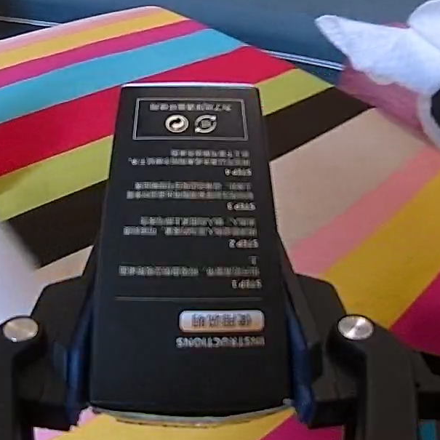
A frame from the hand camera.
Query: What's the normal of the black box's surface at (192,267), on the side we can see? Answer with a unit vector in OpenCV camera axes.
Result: [0.09, -0.48, -0.88]
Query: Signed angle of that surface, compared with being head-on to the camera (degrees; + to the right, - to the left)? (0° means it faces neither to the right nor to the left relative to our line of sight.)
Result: 2
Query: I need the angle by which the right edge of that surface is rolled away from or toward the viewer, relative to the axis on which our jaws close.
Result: 1° away.
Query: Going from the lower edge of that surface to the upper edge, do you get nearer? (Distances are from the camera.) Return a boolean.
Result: False
